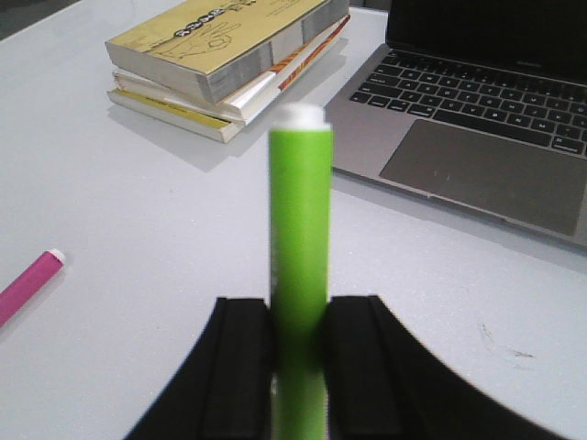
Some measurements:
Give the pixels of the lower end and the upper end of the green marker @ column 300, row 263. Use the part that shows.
column 299, row 439 and column 301, row 103

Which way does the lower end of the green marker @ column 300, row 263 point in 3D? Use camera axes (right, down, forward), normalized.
(0.00, 0.95, 0.30)

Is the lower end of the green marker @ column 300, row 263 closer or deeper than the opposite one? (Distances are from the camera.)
Deeper

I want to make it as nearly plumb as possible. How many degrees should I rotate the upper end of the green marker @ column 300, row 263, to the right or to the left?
Turn it left by 10 deg

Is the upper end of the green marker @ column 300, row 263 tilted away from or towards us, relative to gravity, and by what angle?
Away by 31 deg

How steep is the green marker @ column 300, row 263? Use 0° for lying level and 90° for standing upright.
58 deg

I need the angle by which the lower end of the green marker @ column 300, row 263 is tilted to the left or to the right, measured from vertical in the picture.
0 deg

